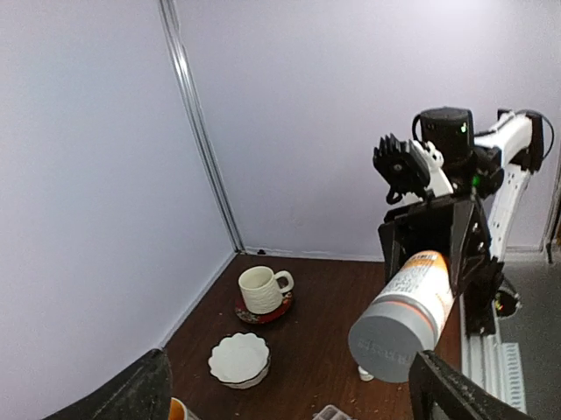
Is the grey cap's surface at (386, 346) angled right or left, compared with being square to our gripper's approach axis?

Left.

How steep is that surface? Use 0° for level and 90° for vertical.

74°.

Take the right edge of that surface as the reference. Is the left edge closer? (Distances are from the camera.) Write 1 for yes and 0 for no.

0

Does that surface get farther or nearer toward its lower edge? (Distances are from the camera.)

Farther.

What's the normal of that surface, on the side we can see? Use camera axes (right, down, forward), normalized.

x=-0.67, y=0.22, z=-0.71

